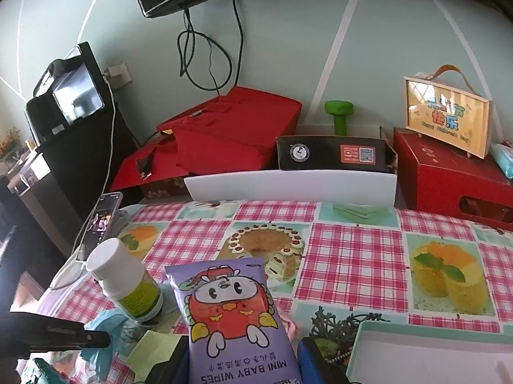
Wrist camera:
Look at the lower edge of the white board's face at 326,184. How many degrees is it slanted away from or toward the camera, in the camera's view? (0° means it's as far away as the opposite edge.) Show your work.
Normal (right, down, forward): [-0.36, 0.30, -0.88]
Result: 15 degrees away.

